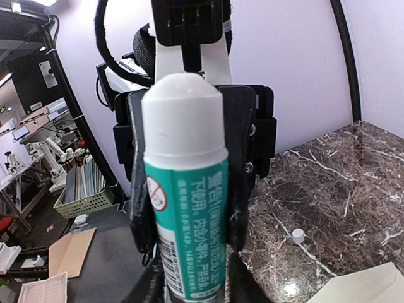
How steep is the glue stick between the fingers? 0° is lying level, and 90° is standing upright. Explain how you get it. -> Ends: upper <180, 73>; lower <199, 302>
Axis, lower to upper (right, down, forward): x=-0.06, y=-0.96, z=-0.27
Up: x=-0.32, y=-0.86, z=-0.39
Result: 72°
